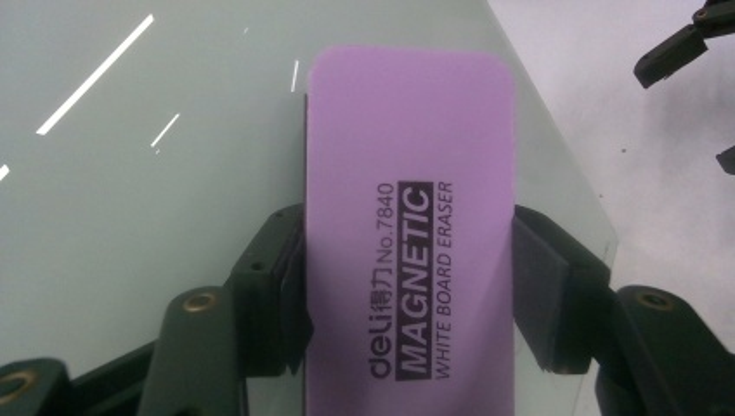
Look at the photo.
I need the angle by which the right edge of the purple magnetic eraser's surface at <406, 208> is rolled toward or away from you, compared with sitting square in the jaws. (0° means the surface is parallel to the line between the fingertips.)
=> away by 2°
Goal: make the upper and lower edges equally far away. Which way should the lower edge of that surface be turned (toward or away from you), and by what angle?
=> turn it away from me by 3°
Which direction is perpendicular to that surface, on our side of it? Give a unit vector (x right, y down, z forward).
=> x=0.04, y=-0.06, z=-1.00
